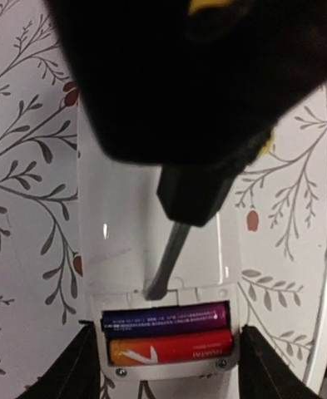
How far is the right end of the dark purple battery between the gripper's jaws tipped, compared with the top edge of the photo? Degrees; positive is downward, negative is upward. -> -5
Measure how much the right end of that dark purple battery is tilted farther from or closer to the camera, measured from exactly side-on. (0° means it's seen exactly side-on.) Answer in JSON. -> {"direction": "none", "degrees": 0}
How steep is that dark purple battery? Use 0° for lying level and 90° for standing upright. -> 0°
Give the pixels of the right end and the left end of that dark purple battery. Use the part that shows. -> (228, 314) and (102, 326)
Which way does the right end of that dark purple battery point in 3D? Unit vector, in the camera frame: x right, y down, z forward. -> x=1.00, y=-0.09, z=0.04
